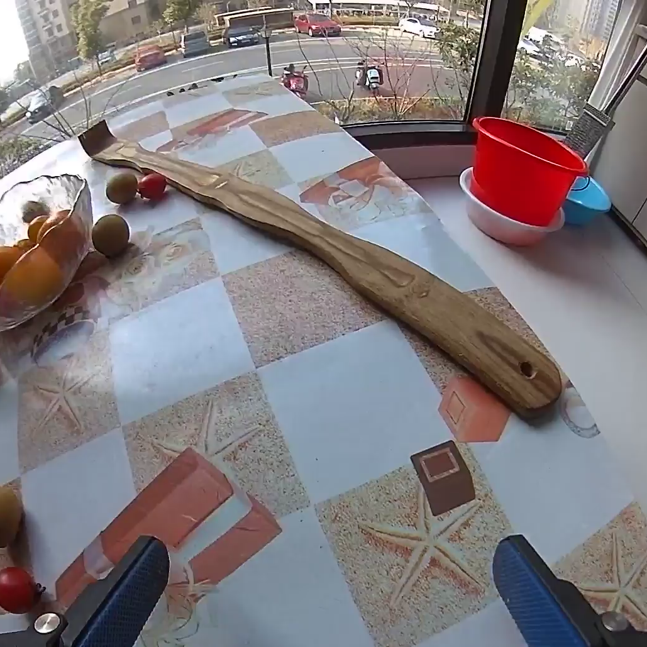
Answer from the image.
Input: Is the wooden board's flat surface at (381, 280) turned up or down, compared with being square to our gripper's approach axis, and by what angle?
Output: 36° up.
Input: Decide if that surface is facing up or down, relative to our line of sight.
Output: Up.
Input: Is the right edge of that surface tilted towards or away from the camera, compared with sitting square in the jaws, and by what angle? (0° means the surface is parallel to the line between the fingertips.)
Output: 2° towards the camera.
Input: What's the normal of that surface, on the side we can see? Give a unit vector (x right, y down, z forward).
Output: [-0.04, -0.61, -0.79]
